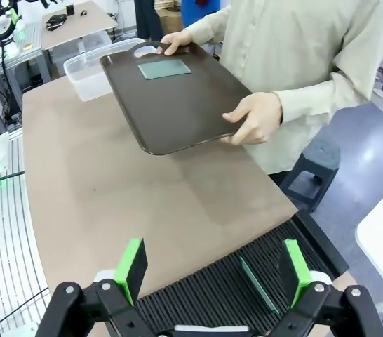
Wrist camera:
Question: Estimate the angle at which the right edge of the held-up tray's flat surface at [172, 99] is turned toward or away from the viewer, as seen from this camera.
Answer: Away by 5 deg.

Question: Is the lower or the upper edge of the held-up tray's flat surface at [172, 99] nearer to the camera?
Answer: Lower.

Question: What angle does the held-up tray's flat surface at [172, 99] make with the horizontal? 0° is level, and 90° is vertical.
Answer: 4 deg.

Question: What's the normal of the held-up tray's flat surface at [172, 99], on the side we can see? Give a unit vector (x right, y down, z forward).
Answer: [0.10, -0.61, -0.78]

